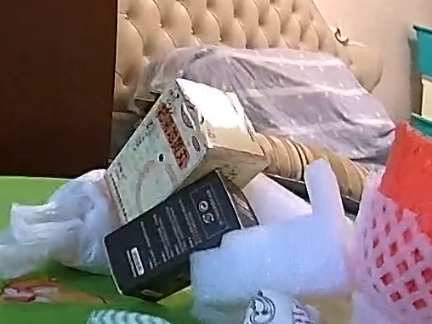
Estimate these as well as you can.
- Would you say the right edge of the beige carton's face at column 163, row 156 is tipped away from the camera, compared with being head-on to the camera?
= No.
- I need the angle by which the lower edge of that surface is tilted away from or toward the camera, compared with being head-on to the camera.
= 8° toward.
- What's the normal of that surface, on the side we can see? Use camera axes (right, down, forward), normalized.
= x=-0.74, y=-0.09, z=-0.67
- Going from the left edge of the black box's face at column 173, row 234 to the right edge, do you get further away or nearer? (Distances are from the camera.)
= Nearer.
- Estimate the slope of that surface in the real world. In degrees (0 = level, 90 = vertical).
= 68°.
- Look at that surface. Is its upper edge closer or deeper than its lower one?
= Deeper.
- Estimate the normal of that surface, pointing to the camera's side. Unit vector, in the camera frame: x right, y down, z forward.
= x=-0.45, y=-0.34, z=-0.82
